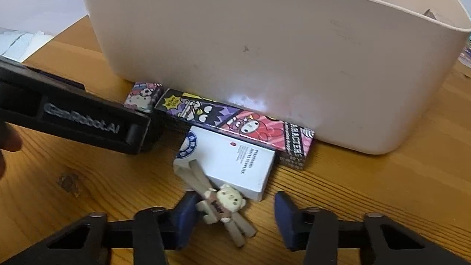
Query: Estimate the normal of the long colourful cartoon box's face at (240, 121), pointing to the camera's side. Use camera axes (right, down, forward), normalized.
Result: [-0.01, -0.61, -0.79]
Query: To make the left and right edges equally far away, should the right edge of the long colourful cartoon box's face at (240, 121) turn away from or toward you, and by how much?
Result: 0 deg
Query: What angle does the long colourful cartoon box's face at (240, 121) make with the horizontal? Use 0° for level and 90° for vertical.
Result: 3 deg
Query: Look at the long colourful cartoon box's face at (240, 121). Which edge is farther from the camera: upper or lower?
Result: upper
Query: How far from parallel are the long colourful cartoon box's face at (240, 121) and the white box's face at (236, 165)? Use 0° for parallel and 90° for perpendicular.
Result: 6 deg
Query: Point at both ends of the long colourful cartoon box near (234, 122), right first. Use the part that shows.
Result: (310, 148) and (158, 97)
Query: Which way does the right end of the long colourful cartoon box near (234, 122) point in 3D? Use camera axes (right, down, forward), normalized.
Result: [0.92, 0.31, -0.24]
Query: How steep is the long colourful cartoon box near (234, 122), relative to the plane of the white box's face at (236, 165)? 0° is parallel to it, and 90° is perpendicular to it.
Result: 6 deg
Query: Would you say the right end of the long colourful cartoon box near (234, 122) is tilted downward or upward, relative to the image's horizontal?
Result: down
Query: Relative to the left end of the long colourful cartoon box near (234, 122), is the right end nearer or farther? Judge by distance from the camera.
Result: nearer
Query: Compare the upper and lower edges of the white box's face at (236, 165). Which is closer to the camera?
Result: lower
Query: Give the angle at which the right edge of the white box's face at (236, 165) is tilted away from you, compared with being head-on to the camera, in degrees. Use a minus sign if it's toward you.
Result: -6
